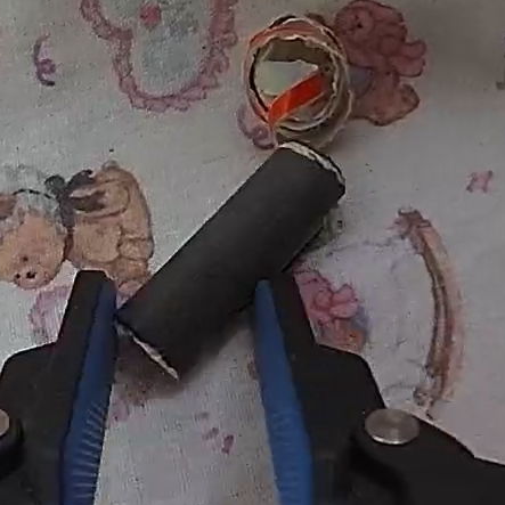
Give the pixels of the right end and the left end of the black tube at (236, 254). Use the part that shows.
(330, 160) and (139, 345)
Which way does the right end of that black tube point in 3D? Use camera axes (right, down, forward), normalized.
x=0.67, y=-0.67, z=0.32
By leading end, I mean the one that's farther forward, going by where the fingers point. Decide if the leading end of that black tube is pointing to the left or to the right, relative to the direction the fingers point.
Right
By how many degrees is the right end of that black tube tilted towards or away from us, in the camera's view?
18 degrees away
